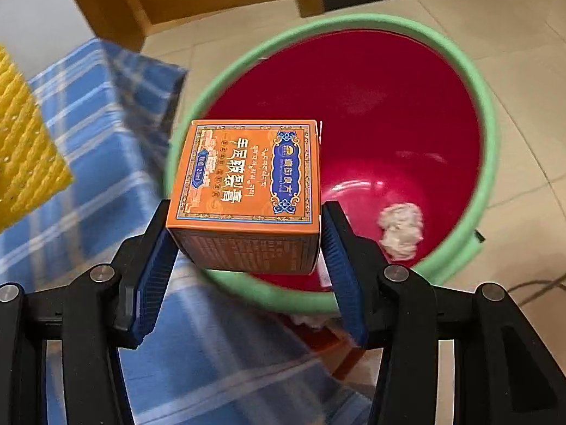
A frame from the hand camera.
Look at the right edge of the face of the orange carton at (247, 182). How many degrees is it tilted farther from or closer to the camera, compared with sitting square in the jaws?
6° closer
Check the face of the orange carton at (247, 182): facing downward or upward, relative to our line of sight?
up
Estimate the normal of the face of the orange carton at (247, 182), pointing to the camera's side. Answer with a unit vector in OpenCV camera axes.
(-0.02, -0.43, -0.90)
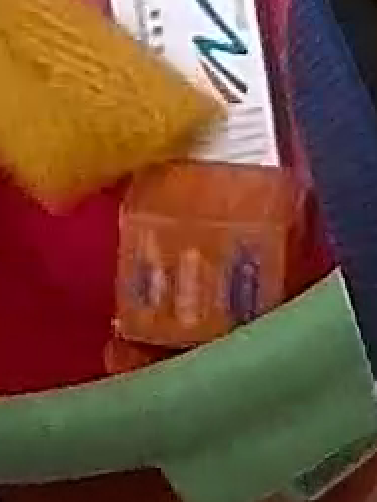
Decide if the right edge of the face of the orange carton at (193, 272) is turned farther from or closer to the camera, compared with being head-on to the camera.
closer
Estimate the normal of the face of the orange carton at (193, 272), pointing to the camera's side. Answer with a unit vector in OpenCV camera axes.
(-0.27, 0.13, -0.95)
